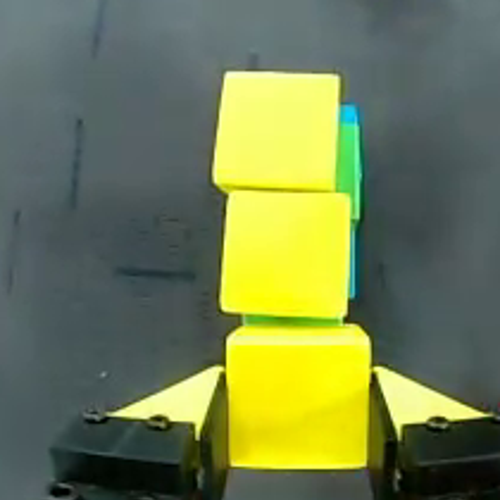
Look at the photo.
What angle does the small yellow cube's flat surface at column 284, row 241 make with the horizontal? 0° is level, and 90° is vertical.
1 degree
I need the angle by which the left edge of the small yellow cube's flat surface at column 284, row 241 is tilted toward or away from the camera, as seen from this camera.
5 degrees away from the camera
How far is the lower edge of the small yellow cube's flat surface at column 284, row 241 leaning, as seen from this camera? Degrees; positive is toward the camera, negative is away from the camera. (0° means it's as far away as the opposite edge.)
7
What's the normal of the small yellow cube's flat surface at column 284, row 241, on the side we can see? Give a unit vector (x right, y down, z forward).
x=-0.16, y=-0.11, z=-0.98
